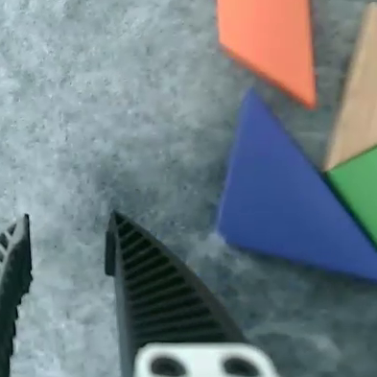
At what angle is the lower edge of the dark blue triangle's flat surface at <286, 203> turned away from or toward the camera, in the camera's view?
toward by 4°
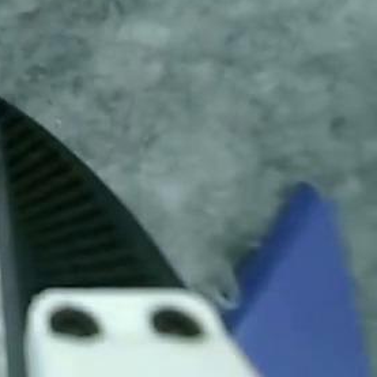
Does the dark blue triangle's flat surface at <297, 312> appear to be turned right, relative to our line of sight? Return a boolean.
true
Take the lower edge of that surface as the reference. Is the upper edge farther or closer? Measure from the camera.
closer
